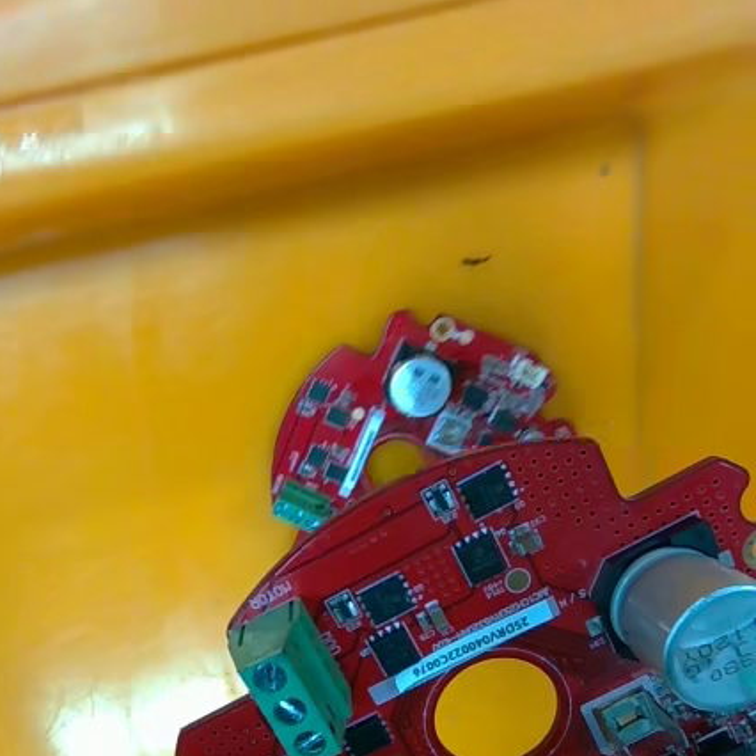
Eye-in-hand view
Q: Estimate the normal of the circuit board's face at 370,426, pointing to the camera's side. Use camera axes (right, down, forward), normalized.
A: x=-0.01, y=0.12, z=-0.99
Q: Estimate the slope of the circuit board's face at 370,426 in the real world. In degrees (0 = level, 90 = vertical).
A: 10°
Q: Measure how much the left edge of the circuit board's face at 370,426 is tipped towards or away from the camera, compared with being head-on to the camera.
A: 1° away from the camera
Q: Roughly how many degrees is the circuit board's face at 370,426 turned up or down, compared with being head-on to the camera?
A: 11° down
